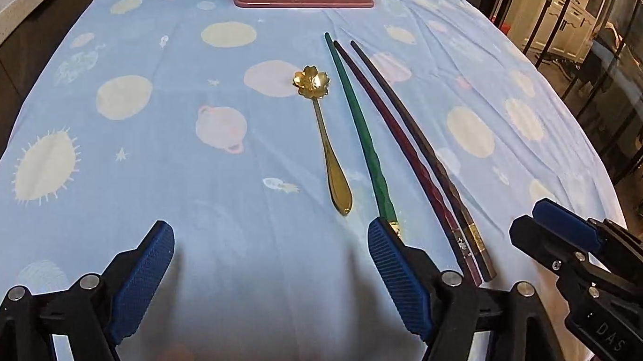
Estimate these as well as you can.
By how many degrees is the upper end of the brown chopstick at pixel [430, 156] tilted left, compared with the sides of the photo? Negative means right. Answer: 30
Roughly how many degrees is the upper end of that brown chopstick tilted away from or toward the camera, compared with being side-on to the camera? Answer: 27° away.
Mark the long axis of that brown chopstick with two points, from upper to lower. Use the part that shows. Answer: [351, 41] and [491, 280]
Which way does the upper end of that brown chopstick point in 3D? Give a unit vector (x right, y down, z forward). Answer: [-0.32, -0.83, 0.45]
